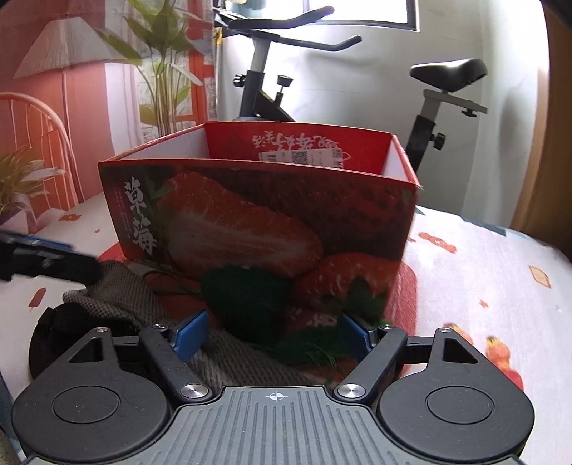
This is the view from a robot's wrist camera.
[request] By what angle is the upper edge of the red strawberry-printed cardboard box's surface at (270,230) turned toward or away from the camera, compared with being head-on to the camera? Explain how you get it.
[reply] Normal (right, down, forward): x=-0.31, y=0.49, z=-0.82
Result: Toward the camera by 31 degrees
